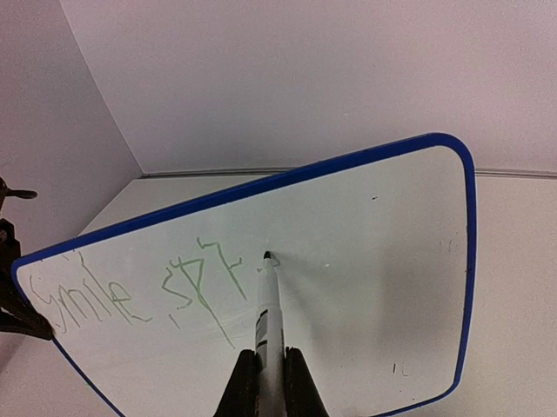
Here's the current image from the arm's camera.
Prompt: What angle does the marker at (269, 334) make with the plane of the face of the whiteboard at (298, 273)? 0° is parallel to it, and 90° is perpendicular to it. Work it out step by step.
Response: Ends: upper (268, 251); lower (271, 416)
Axis, lower to upper (right, down, forward): x=-0.04, y=-0.29, z=0.96
Other normal: x=-0.01, y=0.36, z=-0.93
Result: 85 degrees

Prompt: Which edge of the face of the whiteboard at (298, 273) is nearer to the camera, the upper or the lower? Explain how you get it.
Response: Normal (right, down, forward): x=-0.01, y=0.36, z=-0.93
Result: the upper edge

